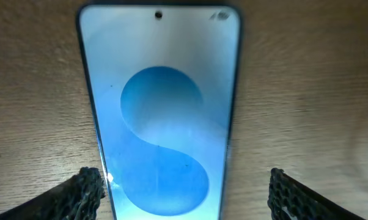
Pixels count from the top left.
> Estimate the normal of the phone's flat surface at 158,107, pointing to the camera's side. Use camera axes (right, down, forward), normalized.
x=0.00, y=0.35, z=-0.94
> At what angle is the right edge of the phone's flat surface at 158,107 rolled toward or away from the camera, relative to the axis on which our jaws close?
Away by 2 deg.
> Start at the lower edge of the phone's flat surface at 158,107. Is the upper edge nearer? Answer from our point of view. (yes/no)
Yes.
